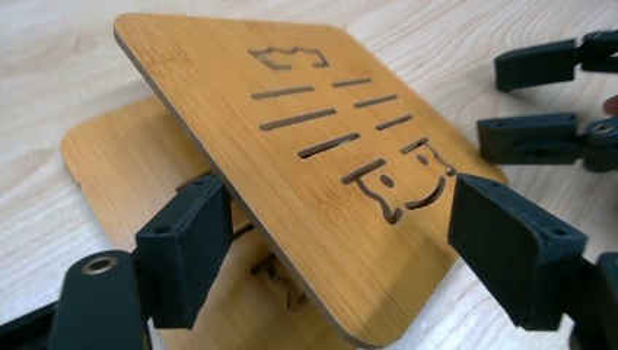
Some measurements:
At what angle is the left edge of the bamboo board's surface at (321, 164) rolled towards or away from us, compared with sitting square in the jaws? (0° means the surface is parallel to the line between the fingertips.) towards by 22 degrees
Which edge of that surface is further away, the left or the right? right
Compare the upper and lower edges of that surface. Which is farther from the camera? upper
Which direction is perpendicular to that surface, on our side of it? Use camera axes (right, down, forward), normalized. (0.38, -0.58, -0.72)
